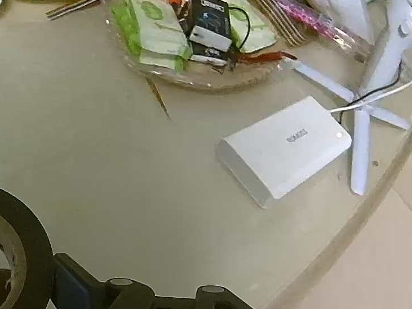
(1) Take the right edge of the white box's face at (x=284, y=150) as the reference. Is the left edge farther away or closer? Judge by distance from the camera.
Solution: Closer.
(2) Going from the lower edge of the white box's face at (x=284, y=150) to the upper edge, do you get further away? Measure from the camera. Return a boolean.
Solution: True
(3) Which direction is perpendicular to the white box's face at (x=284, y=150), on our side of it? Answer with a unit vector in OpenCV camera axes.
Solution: x=0.30, y=-0.64, z=-0.70
